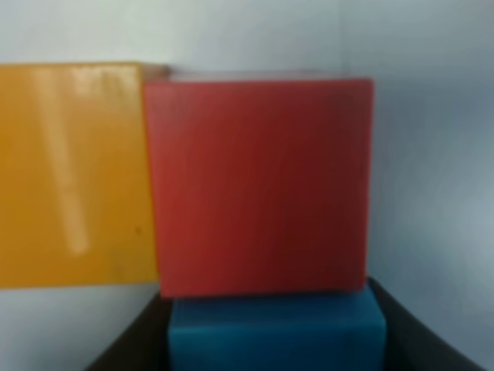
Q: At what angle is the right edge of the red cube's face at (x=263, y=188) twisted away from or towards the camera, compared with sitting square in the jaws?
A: Away by 2 degrees.
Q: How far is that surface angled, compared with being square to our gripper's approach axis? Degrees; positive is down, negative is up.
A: -7
